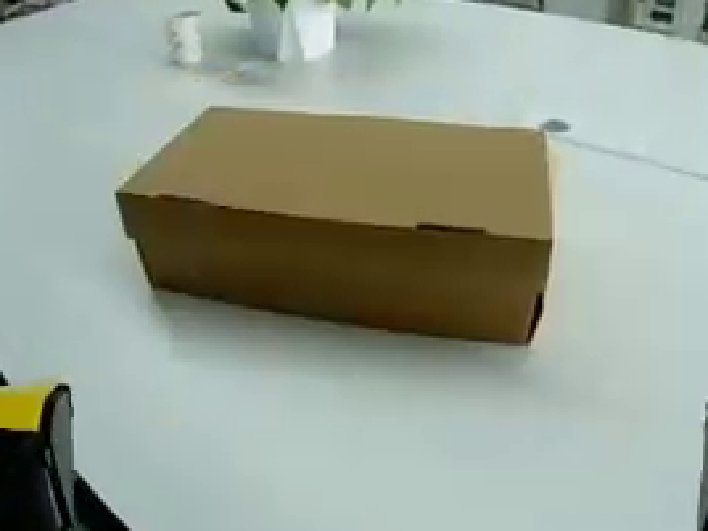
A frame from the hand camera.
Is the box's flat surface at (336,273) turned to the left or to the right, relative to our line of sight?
left

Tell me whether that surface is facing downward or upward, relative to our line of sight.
down

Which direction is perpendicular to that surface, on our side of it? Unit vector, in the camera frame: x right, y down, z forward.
[-0.26, 0.63, -0.73]

